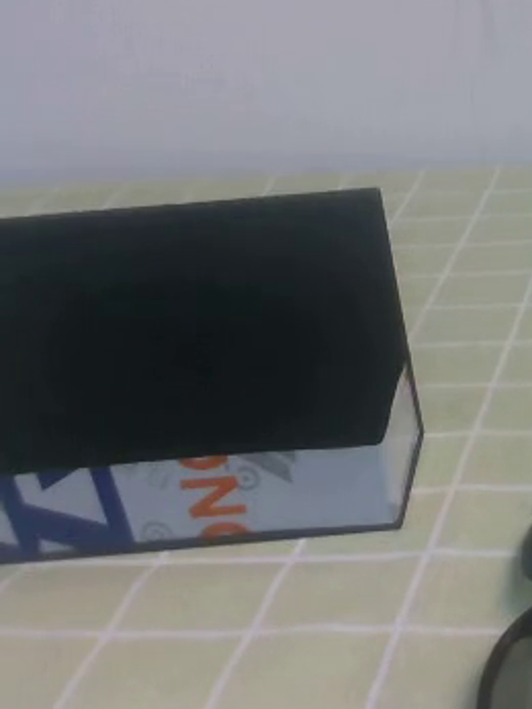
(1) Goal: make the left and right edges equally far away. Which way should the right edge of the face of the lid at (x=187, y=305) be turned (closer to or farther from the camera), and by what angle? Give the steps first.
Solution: Normal (right, down, forward): (-0.24, 0.15, -0.96)
Result: Turn it farther from the camera by 17 degrees
